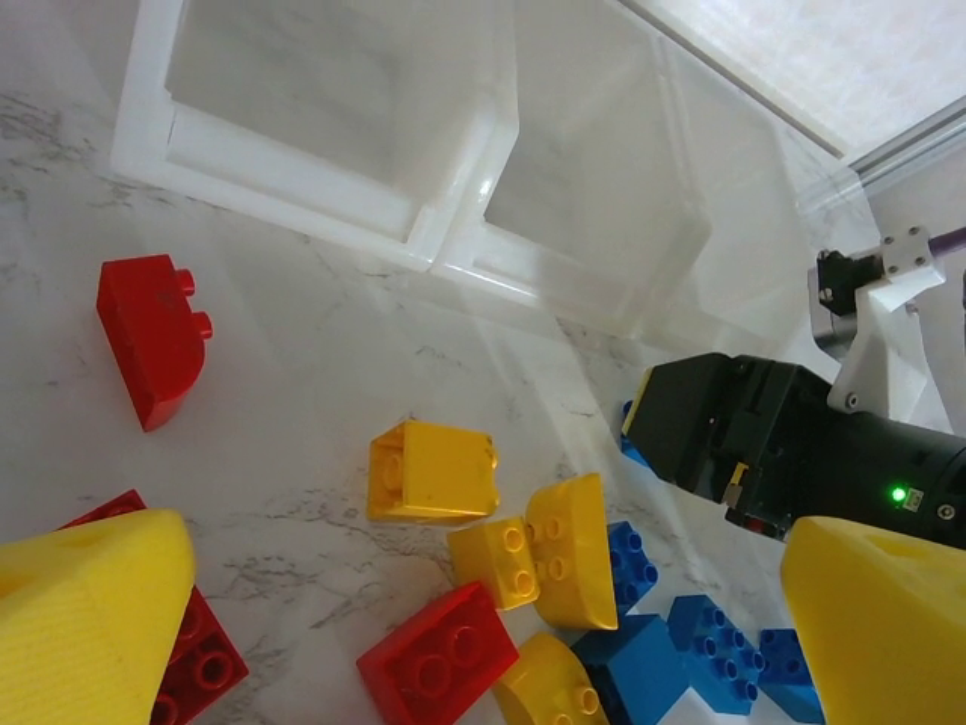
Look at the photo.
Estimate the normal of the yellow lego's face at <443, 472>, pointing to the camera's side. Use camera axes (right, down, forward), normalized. x=0.54, y=-0.34, z=-0.77
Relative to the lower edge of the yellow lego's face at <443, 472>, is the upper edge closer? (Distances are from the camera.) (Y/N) N
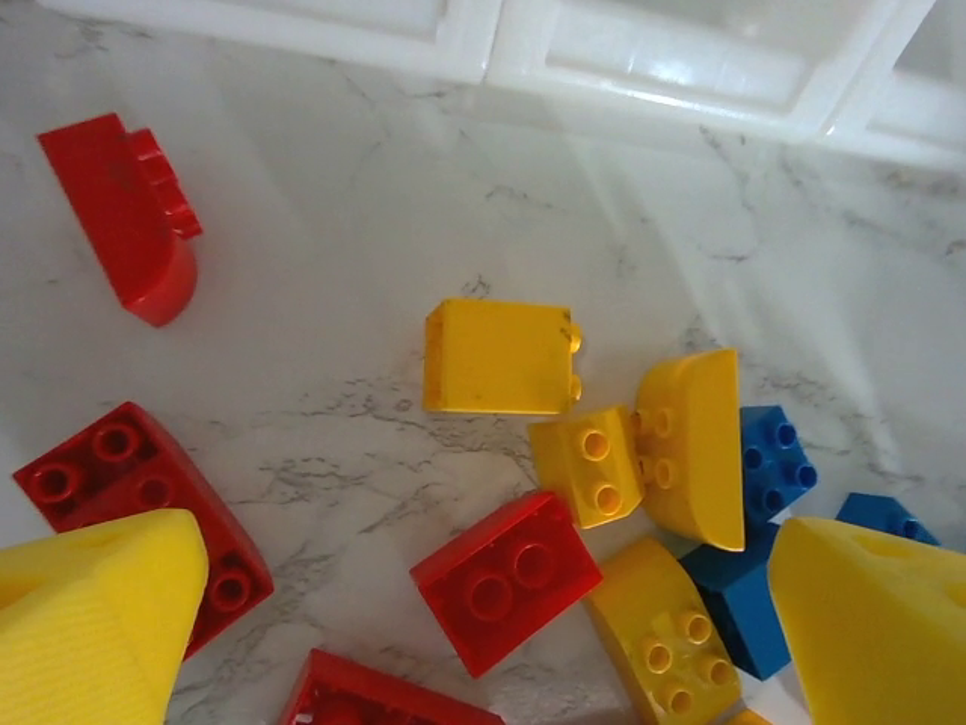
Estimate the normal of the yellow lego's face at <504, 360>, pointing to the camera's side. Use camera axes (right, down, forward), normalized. x=0.25, y=-0.09, z=-0.97
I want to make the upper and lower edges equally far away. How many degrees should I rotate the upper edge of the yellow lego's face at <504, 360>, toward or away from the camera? Turn it 5° toward the camera.
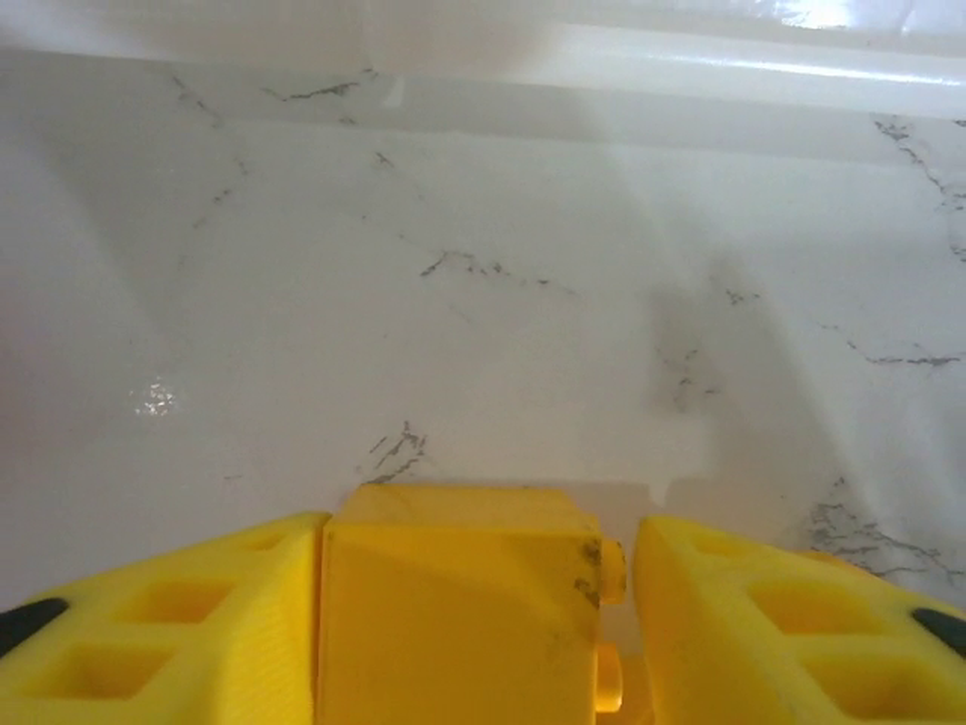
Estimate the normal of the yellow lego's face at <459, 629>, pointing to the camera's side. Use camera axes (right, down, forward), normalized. x=0.05, y=-0.07, z=-1.00
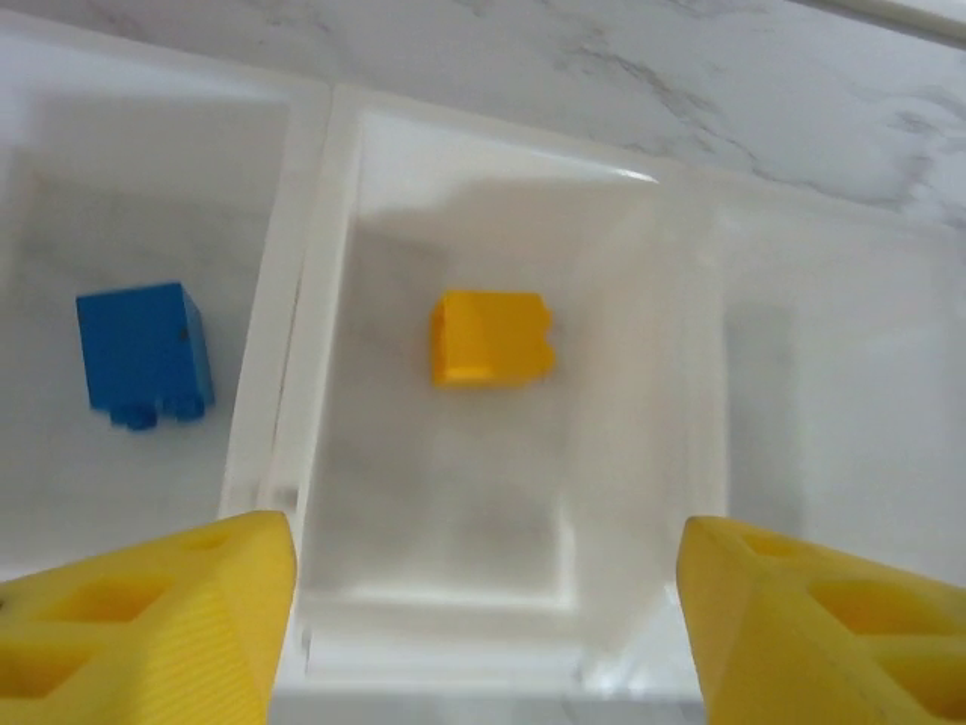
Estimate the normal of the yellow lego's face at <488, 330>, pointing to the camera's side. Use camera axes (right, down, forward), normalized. x=0.25, y=-0.36, z=-0.90
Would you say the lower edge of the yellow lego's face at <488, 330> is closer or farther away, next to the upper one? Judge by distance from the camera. Closer.
